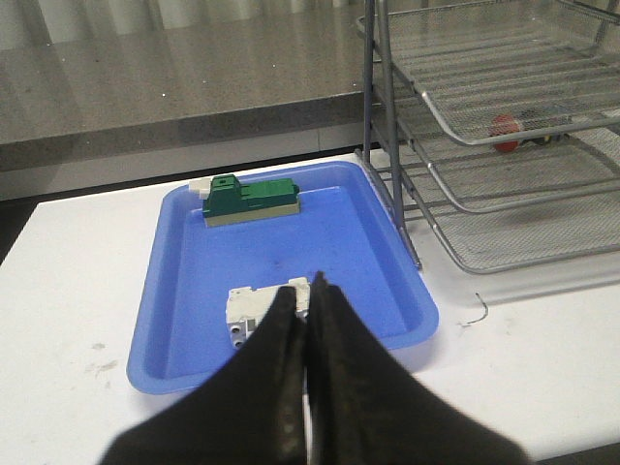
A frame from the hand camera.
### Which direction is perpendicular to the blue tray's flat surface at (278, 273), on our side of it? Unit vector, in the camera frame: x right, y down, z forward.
x=-0.11, y=-0.80, z=-0.58

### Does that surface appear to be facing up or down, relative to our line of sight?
Up.

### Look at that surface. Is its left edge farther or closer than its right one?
Farther.

